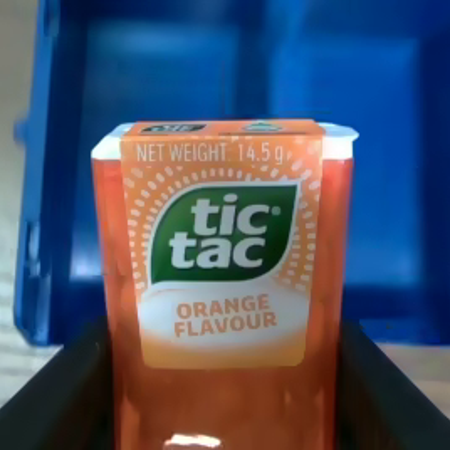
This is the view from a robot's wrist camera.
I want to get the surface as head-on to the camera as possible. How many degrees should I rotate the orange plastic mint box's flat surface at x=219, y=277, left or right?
Turn it left by 1°

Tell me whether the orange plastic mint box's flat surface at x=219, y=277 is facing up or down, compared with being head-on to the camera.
Down

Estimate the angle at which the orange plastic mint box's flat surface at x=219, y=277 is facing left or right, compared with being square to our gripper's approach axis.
Right by 4°

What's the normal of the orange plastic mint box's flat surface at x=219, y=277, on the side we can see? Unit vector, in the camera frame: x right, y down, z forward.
x=0.03, y=0.17, z=-0.98

